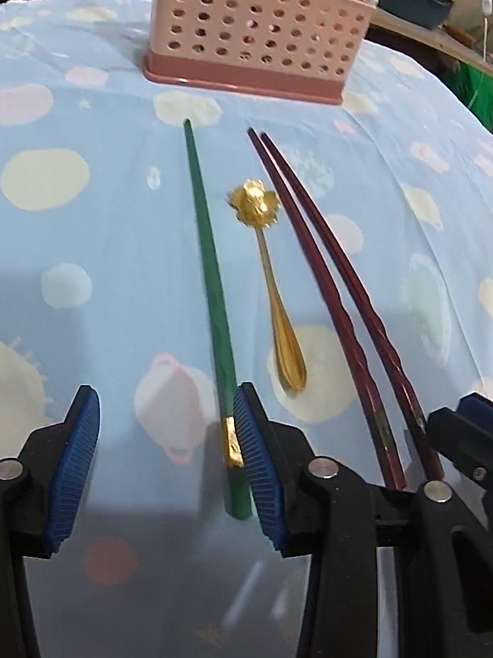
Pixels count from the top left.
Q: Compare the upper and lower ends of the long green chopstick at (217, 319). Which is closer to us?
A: Lower
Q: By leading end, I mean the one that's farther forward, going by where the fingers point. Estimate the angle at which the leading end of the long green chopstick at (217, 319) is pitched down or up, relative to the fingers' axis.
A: 41° up
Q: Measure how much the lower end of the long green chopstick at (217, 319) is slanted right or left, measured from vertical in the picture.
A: 7° right
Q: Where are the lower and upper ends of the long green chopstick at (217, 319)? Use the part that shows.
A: (238, 519) and (187, 119)
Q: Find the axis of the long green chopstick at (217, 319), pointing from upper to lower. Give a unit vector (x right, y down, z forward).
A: x=0.15, y=0.88, z=-0.44
